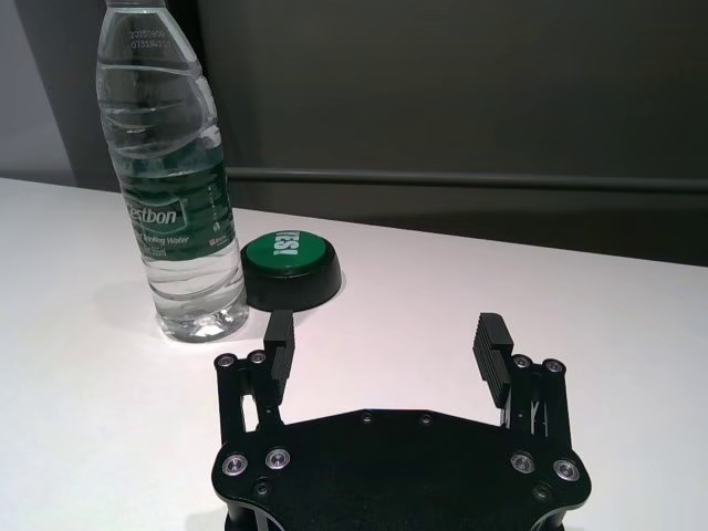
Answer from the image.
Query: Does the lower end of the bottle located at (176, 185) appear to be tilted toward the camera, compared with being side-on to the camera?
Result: nope
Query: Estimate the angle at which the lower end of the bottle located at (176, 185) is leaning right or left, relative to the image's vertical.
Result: 12 degrees right
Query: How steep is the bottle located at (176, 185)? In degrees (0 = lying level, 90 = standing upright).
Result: 89 degrees
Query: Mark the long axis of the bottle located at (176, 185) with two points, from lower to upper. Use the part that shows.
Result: (210, 340) and (137, 0)
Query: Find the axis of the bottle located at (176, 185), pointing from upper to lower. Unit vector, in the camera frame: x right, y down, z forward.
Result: (0.01, 0.88, 0.48)
